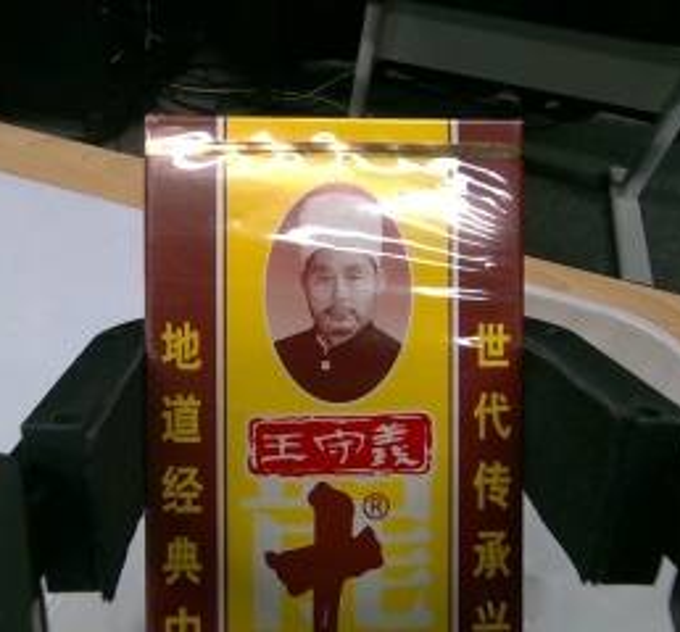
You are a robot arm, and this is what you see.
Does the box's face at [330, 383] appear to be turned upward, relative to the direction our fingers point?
yes
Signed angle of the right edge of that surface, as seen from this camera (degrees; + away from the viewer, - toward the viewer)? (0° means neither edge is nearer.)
6
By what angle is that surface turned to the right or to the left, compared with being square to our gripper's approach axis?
right by 1°
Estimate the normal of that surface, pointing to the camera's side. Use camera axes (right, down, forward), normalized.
(0.12, 0.00, -0.99)
